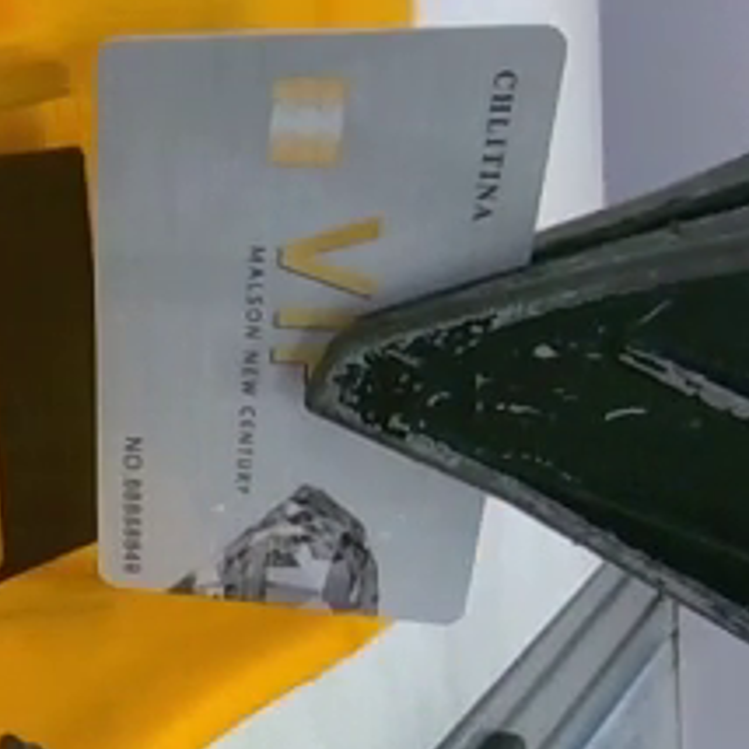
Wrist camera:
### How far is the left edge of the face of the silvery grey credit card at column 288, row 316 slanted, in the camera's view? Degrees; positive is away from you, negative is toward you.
6

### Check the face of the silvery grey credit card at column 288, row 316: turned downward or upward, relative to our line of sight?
down

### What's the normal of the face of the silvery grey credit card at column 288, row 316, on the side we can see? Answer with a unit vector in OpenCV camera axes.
x=-0.05, y=0.35, z=-0.94

